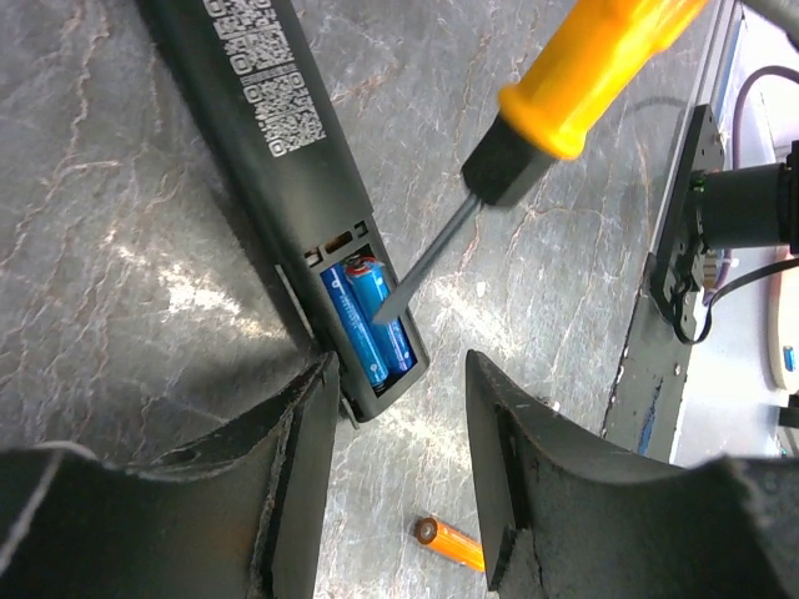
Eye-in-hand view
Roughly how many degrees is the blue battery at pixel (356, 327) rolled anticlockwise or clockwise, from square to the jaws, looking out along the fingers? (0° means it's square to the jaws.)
23 degrees anticlockwise.
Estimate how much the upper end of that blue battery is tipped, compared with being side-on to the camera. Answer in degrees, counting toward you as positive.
22
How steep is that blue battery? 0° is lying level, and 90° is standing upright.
1 degree.
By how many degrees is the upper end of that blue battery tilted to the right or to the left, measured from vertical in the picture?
25 degrees to the left.
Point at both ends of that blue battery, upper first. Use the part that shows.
(328, 268) and (385, 387)
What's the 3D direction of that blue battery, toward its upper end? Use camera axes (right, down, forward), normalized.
[-0.37, -0.86, -0.35]
